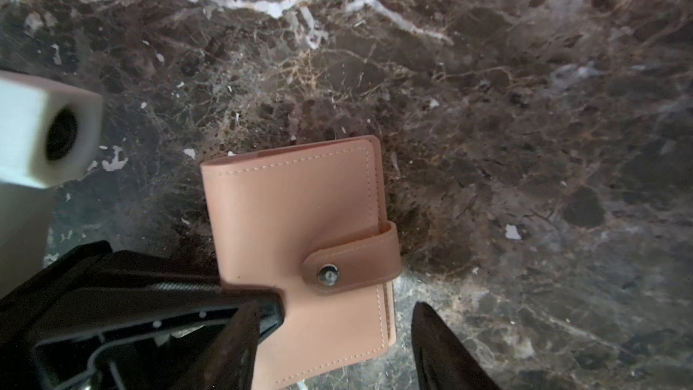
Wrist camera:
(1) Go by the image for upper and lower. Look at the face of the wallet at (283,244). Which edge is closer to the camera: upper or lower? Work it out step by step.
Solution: Normal (right, down, forward): (0.15, 0.30, -0.94)
Result: upper
